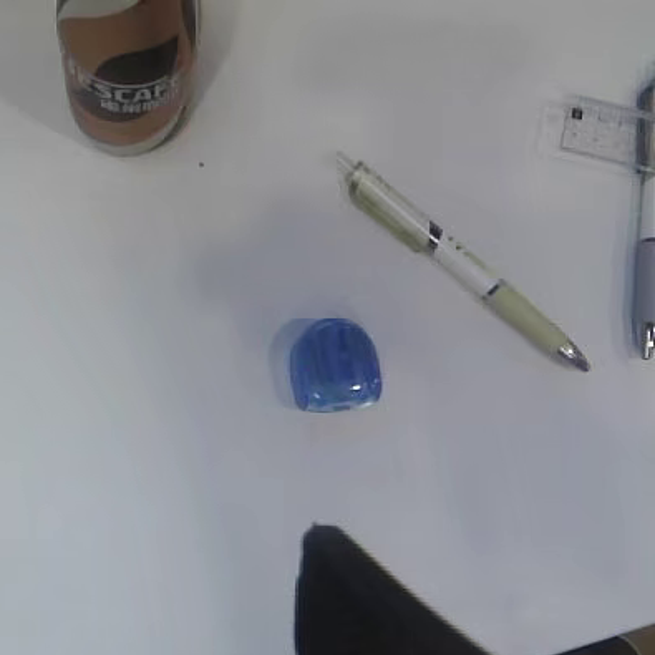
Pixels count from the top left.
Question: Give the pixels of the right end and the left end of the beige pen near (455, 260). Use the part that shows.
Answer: (589, 369) and (332, 160)

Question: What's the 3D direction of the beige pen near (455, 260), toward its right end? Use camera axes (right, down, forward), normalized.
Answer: x=0.75, y=0.66, z=0.01

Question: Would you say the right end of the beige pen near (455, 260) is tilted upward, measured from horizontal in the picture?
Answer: no

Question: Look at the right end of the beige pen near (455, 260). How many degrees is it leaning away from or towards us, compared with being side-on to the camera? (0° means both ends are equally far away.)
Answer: away by 4 deg

